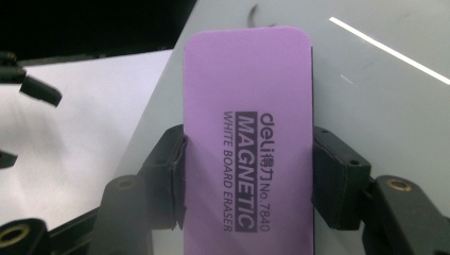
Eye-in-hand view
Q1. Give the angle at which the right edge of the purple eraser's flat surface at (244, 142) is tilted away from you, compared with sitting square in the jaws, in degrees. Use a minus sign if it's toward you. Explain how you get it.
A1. Normal (right, down, forward): [-0.14, -0.01, -0.99]
Line between the fingertips: [1.00, 0.01, 0.01]
Result: -9

